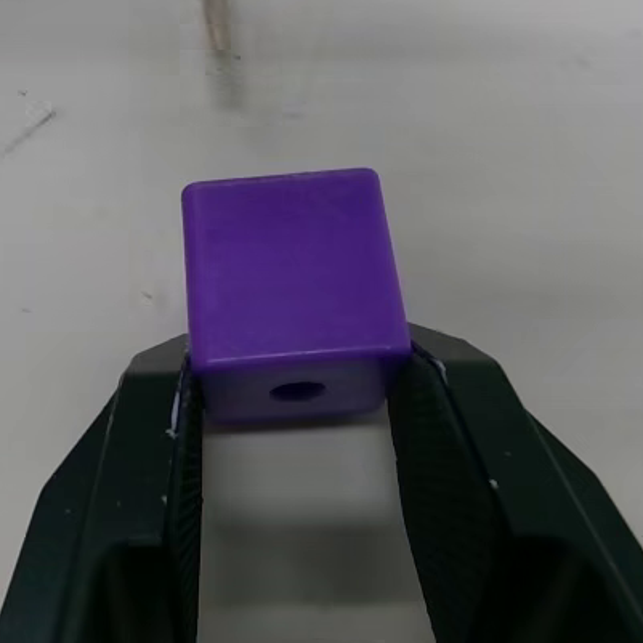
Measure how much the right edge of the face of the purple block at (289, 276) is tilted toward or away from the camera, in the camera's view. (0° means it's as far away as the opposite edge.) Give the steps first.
Normal (right, down, forward): x=0.08, y=-0.41, z=-0.91
Result: away from the camera by 2 degrees
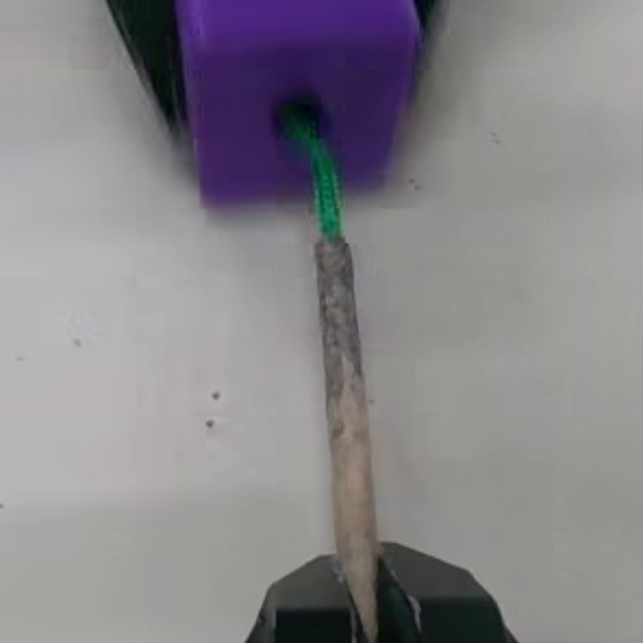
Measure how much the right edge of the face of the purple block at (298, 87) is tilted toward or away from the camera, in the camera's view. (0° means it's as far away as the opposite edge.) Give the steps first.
Normal (right, down, forward): x=0.16, y=0.83, z=-0.54
Result: away from the camera by 11 degrees
